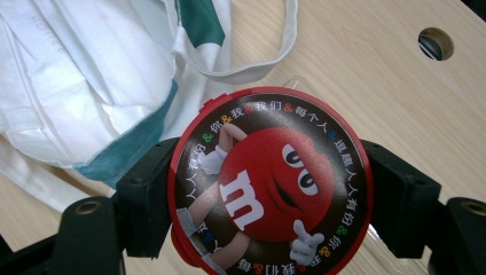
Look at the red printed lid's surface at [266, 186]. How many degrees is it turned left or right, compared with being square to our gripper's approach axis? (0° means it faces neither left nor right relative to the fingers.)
0°
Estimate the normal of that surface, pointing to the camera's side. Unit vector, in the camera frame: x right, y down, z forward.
[0.01, -0.08, -1.00]
